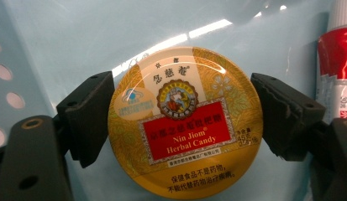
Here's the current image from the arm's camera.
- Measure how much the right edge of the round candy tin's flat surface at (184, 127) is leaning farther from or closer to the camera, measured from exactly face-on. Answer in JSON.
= {"direction": "farther", "degrees": 3}
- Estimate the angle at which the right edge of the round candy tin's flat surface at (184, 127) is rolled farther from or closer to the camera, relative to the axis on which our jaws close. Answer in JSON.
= {"direction": "closer", "degrees": 1}
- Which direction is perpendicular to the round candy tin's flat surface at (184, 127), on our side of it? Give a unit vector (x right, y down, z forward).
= (0.00, 0.02, -1.00)
